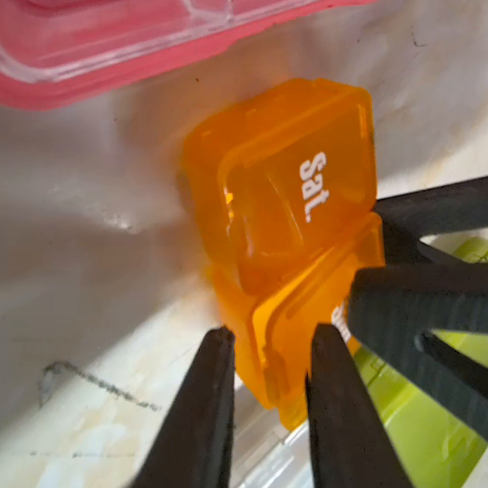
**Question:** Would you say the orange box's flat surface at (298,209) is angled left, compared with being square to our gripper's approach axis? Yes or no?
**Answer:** no

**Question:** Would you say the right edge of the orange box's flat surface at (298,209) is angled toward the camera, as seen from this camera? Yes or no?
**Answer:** no

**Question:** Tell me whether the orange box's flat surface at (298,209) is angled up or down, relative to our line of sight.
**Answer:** down

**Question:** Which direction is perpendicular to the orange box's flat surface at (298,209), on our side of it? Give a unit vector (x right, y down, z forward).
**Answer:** (0.58, 0.33, -0.75)

